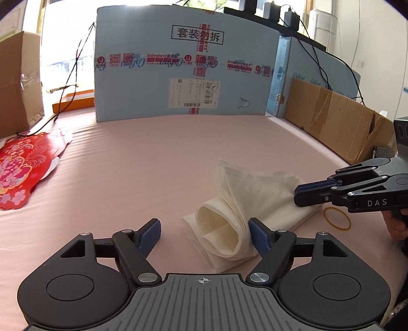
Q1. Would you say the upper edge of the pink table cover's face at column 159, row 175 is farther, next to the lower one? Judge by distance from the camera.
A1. yep

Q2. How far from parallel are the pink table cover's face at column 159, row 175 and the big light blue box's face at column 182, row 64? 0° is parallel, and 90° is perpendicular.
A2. 89 deg

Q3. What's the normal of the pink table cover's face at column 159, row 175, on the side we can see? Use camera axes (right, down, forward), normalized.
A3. (0.11, -0.85, -0.52)

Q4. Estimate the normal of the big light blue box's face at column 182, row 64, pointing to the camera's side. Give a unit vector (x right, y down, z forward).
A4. (0.37, 0.50, -0.79)

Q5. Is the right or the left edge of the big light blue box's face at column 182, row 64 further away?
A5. right

